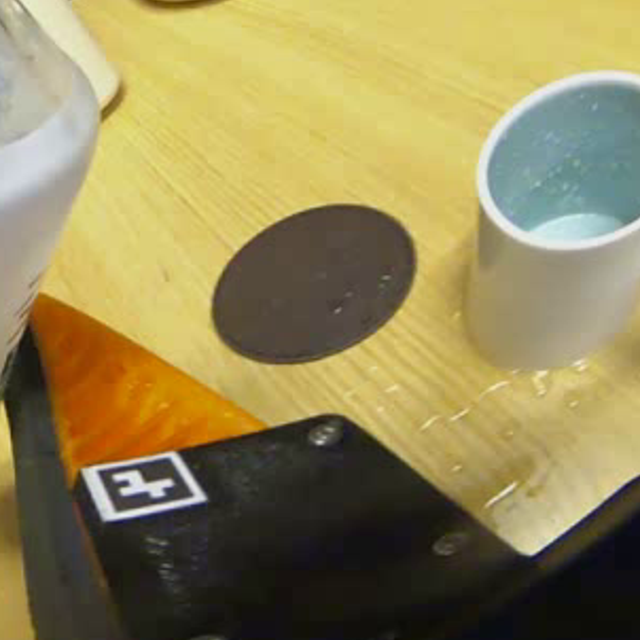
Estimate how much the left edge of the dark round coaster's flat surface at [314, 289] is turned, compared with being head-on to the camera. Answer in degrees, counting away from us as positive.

14

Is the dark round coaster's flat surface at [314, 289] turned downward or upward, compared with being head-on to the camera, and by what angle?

31° up

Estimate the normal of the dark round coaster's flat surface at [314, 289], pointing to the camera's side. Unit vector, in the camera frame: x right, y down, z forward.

[-0.19, -0.46, -0.87]

